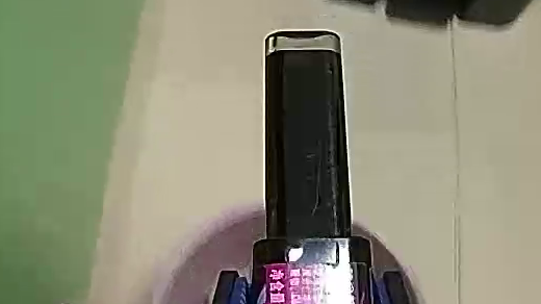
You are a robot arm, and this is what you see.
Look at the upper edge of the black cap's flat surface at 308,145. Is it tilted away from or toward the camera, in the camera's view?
away
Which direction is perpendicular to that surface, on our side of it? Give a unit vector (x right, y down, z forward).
(-0.03, -0.46, -0.89)
